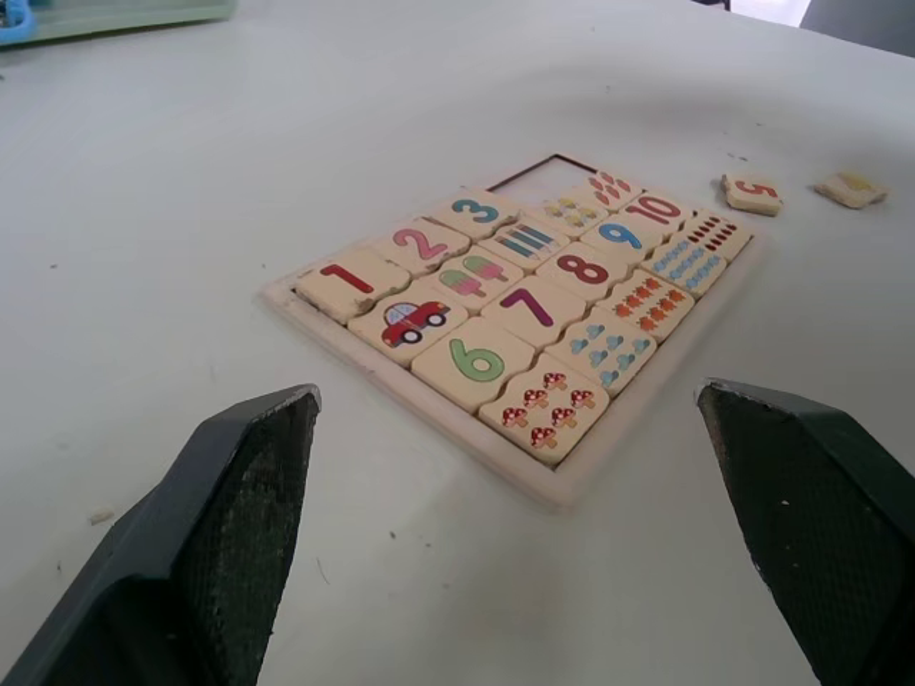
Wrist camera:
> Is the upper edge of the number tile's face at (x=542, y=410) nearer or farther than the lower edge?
Farther
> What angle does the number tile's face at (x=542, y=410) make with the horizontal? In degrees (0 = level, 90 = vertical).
1°
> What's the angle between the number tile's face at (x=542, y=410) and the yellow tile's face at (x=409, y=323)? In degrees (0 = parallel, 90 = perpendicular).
1°
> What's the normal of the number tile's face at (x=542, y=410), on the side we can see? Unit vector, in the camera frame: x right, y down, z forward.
x=0.12, y=-0.73, z=-0.67
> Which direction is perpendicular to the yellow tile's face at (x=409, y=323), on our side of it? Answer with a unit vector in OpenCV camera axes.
x=0.10, y=-0.73, z=-0.67
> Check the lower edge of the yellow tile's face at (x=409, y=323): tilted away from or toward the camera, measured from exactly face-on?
Toward
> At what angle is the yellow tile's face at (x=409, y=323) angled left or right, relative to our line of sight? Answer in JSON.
{"direction": "right", "degrees": 4}
